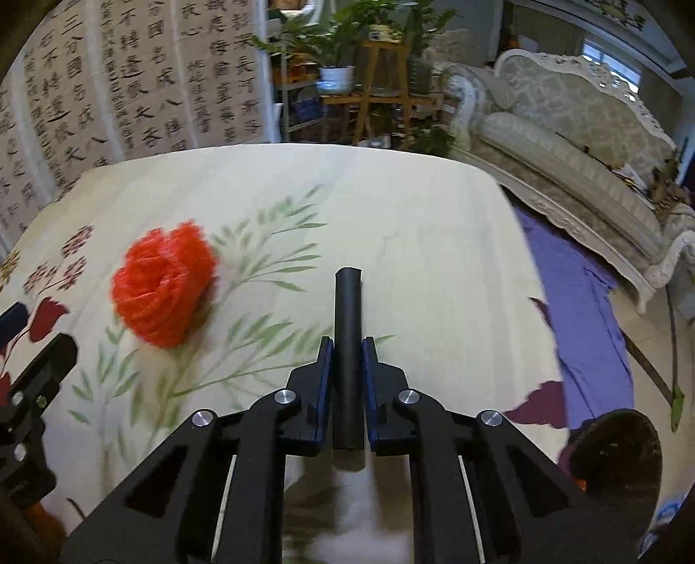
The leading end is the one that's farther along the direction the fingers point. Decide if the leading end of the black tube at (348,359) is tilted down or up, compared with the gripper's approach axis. up
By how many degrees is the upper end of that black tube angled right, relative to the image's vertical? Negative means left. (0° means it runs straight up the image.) 1
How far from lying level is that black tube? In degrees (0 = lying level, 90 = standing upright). 2 degrees
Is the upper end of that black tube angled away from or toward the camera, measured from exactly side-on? away
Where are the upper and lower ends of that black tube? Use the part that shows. (349,267) and (347,450)
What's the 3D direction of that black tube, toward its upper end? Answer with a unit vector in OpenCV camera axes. [0.01, -0.80, 0.60]
